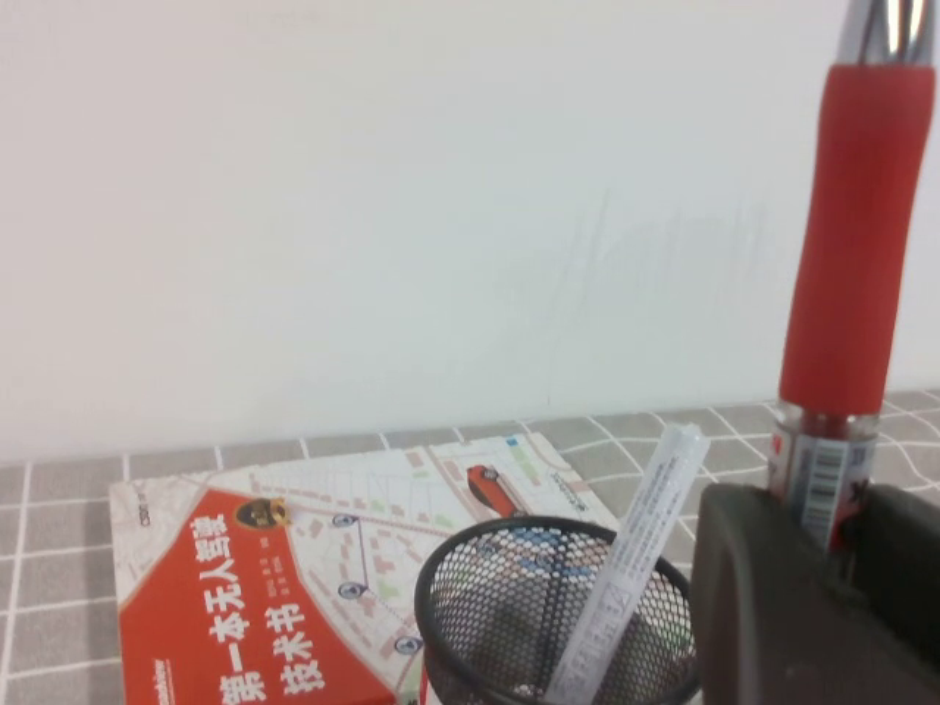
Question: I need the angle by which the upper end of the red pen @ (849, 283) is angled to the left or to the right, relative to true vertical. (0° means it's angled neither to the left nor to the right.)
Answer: left by 7 degrees

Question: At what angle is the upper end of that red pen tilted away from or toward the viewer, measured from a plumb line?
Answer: away by 5 degrees

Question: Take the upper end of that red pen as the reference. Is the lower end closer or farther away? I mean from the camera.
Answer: farther away

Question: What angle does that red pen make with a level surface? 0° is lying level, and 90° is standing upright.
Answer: 81 degrees

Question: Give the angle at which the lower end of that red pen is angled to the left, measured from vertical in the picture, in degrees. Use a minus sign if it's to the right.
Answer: 9

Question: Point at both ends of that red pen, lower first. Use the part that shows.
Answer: (806, 545) and (894, 0)

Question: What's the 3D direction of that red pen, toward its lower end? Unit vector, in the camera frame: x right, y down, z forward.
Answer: x=-0.04, y=0.96, z=0.28

